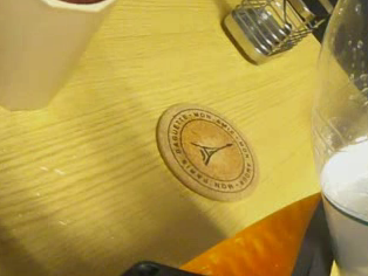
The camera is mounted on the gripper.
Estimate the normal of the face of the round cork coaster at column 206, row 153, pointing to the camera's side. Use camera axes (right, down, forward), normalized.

(0.44, -0.50, -0.75)

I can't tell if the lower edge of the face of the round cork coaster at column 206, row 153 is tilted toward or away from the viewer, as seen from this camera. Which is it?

toward

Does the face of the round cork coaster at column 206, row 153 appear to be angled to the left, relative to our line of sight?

no

